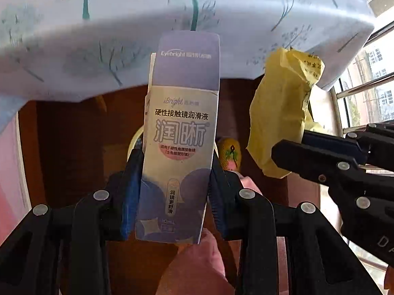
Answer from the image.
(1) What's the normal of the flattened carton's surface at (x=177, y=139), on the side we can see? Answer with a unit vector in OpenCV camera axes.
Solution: (0.00, 0.09, -1.00)
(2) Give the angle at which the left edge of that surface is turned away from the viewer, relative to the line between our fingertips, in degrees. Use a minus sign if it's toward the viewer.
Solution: 8
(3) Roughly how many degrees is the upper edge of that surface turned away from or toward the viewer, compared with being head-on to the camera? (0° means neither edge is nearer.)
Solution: Toward by 3°
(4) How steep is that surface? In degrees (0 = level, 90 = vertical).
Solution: 12°
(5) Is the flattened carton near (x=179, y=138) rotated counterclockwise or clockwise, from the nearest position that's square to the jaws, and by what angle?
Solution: CW by 5°
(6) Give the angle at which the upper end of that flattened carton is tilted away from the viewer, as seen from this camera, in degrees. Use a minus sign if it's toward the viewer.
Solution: -4
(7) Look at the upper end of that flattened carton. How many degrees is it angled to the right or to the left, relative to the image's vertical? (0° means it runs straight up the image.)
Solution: Right by 5°
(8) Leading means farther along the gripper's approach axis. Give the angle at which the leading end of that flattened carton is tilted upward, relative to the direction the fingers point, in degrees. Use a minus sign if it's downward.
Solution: 69
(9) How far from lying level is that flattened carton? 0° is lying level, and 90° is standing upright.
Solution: 6°
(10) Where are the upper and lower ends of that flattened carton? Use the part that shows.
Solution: (x=187, y=31) and (x=169, y=243)
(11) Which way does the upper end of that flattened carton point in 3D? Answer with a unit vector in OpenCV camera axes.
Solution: (0.08, -0.99, -0.09)
